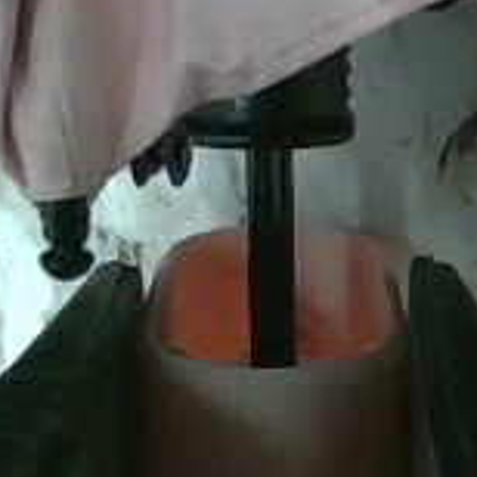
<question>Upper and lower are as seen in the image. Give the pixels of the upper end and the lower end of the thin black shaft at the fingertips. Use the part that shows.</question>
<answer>column 269, row 149 and column 275, row 367</answer>
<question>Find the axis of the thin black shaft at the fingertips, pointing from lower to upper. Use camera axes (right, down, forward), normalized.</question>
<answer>x=-0.02, y=-0.96, z=0.29</answer>
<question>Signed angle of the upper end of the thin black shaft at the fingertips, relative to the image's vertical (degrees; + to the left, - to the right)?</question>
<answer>2</answer>
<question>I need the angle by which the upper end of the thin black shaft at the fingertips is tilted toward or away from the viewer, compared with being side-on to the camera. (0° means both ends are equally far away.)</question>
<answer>16 degrees away from the viewer.</answer>
